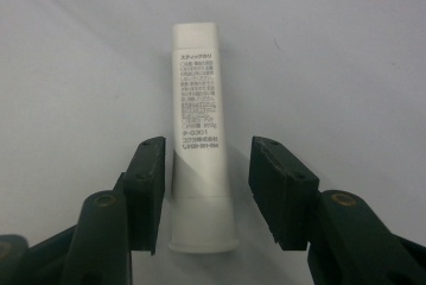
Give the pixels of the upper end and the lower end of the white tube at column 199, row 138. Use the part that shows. column 192, row 23 and column 205, row 251
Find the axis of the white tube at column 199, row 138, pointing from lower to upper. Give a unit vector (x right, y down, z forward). x=-0.07, y=-0.98, z=0.18
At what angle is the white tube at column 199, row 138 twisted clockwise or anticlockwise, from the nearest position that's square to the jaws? 3° anticlockwise
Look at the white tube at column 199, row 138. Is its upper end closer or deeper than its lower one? deeper
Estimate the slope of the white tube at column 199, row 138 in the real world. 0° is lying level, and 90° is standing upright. 1°
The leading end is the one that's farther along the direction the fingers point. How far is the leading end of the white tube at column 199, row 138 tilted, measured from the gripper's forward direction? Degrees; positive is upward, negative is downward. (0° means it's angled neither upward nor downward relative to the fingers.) 61
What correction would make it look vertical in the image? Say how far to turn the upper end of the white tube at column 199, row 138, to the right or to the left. turn it 3° right
